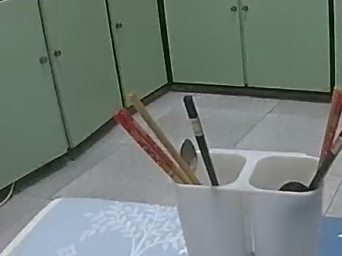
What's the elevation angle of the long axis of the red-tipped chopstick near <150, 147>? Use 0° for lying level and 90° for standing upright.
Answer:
62°
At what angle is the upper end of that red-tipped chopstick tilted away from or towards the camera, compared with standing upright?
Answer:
Towards by 9°
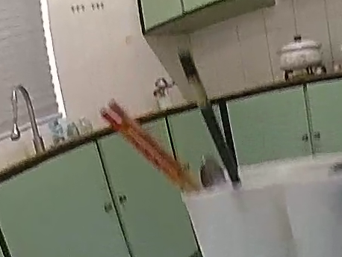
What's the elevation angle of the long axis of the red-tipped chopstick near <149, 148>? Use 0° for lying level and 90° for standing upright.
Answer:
60°
